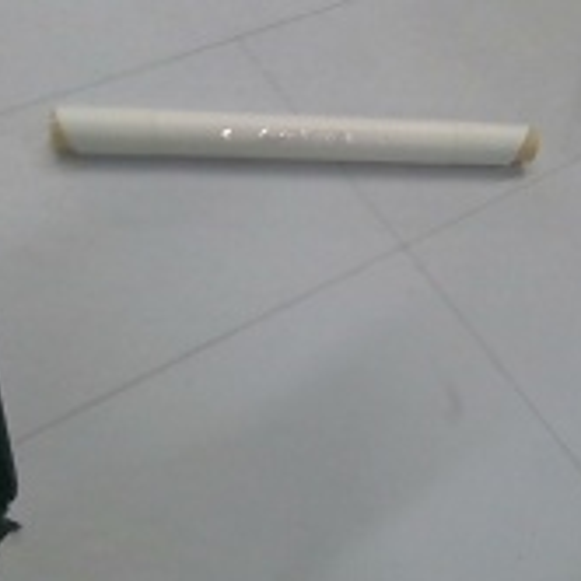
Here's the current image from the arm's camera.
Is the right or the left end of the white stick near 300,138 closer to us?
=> left
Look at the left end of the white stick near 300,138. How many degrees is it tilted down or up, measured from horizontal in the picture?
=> up by 2 degrees
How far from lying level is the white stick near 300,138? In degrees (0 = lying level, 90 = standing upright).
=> 0 degrees
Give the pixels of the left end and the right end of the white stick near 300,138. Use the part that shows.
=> 55,130 and 537,146
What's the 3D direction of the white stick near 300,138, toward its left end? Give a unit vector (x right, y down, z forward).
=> (-0.98, 0.02, -0.18)
